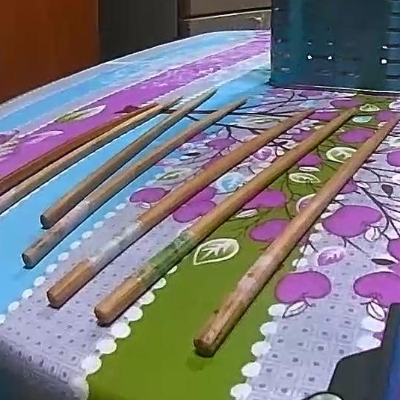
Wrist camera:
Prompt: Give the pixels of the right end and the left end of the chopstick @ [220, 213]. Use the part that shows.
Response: [352, 112] and [97, 322]

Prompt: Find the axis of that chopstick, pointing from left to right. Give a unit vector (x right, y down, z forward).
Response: [0.61, -0.42, 0.67]

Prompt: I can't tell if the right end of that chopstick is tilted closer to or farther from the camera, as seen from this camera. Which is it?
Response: Farther from the camera

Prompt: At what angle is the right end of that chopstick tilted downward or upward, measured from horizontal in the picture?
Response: 39 degrees upward

